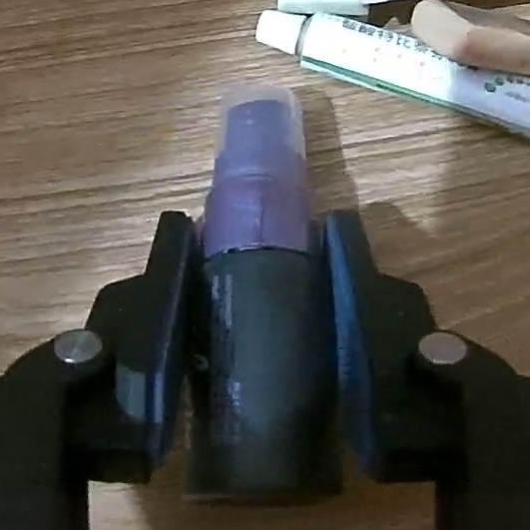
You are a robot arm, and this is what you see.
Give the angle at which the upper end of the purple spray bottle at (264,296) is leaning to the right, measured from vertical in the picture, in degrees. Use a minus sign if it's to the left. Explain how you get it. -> Ends: upper (260,88); lower (269,501)
Result: -1
